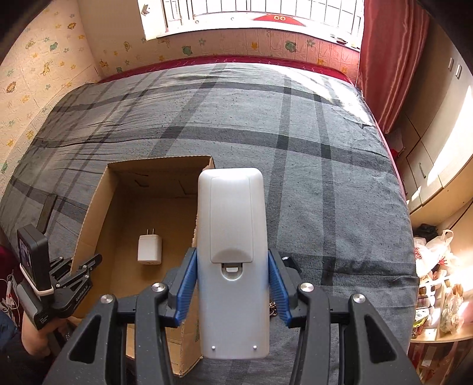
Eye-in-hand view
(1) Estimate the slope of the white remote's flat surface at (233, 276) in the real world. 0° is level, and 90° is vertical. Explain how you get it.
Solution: Normal (right, down, forward): (0.01, -0.32, -0.95)
Up: (-0.05, -0.53, -0.84)
Result: 14°.
